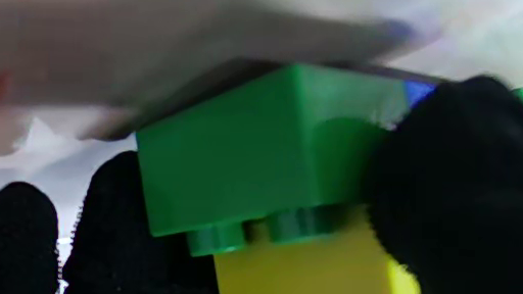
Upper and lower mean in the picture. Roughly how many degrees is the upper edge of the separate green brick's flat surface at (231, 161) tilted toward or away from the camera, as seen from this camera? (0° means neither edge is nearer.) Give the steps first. Normal (right, down, forward): (-0.48, -0.03, -0.88)
Result: 0°
